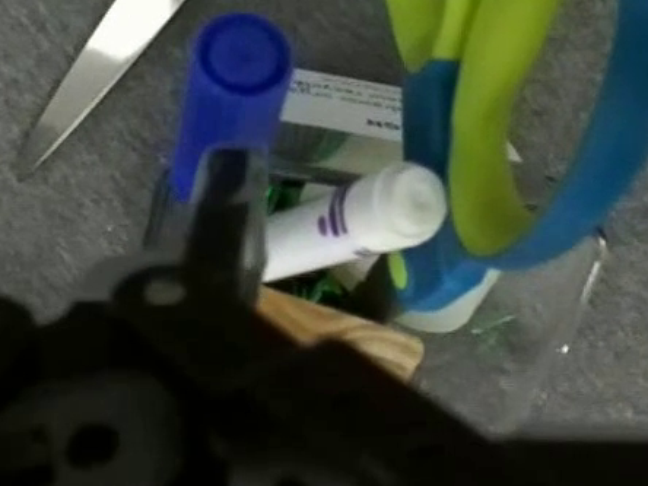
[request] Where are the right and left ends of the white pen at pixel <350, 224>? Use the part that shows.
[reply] <444, 190> and <255, 258>
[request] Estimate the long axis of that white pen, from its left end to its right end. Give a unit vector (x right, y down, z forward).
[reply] x=0.57, y=-0.19, z=-0.80
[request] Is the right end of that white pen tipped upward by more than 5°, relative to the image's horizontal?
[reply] yes
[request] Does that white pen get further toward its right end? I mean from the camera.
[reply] no
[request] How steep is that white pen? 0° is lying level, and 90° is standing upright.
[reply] 36°
